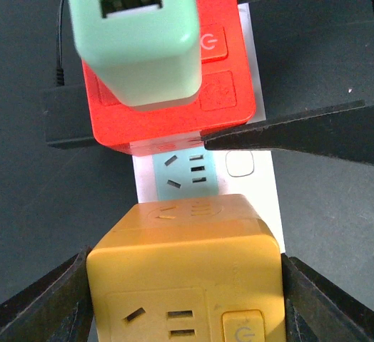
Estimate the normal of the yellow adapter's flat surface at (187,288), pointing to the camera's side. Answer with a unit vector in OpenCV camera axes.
[-0.02, -0.05, -1.00]
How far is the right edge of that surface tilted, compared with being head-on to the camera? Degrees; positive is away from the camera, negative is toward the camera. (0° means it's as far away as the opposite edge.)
-1
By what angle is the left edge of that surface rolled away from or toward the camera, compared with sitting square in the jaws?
Away by 1°
